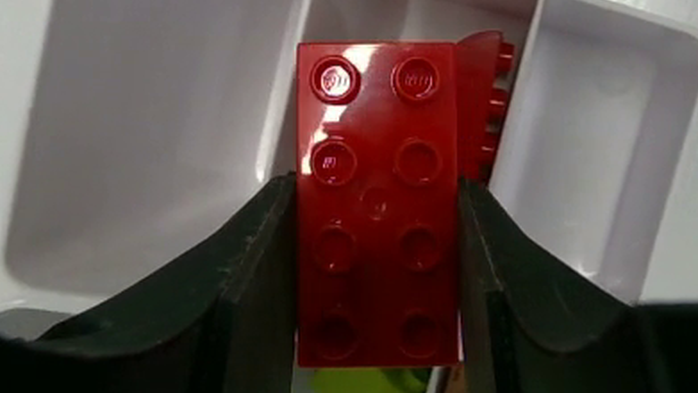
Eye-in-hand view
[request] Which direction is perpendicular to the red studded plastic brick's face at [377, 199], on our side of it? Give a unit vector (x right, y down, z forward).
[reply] x=-0.07, y=0.03, z=-1.00
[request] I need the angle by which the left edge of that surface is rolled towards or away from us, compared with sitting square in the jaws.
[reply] towards us by 1°
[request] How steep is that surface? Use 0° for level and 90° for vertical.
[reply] 14°
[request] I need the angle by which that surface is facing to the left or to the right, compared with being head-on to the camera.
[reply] to the left by 1°
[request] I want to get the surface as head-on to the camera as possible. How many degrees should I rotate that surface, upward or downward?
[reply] turn it upward by 2°
